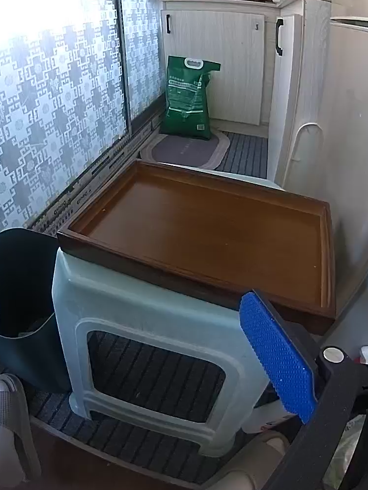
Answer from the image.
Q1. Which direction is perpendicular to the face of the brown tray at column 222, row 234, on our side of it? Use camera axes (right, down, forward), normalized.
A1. x=0.07, y=-0.72, z=-0.69

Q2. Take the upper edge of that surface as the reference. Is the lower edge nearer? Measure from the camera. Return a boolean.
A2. true

